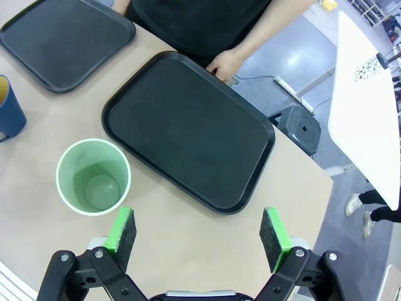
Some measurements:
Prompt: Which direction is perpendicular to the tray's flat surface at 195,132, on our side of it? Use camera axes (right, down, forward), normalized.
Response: x=0.34, y=-0.28, z=-0.90

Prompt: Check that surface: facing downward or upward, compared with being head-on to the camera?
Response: upward

